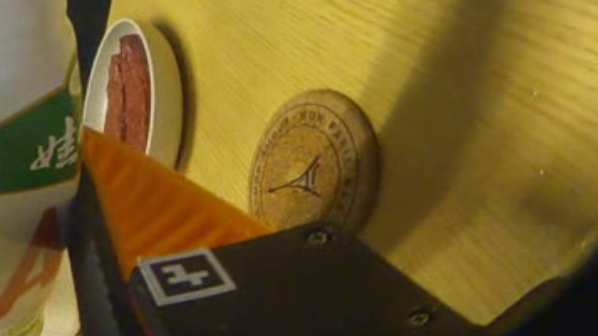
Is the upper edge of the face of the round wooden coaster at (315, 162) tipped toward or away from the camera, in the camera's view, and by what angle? Toward the camera by 5°
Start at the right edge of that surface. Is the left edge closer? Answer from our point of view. No
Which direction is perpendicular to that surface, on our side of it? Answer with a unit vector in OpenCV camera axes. (-0.82, 0.05, -0.58)
